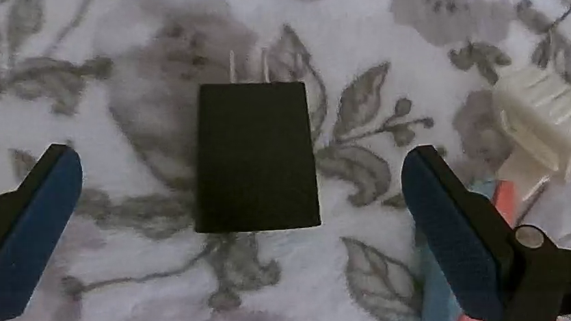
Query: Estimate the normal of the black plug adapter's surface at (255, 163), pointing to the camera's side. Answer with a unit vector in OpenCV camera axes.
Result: x=0.18, y=-0.06, z=-0.98
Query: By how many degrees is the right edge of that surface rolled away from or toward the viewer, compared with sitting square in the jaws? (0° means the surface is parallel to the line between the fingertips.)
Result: 4° away from the viewer
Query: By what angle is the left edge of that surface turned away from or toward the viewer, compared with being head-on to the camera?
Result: 7° toward the viewer
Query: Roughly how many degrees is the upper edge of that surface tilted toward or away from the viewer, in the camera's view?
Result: 3° away from the viewer
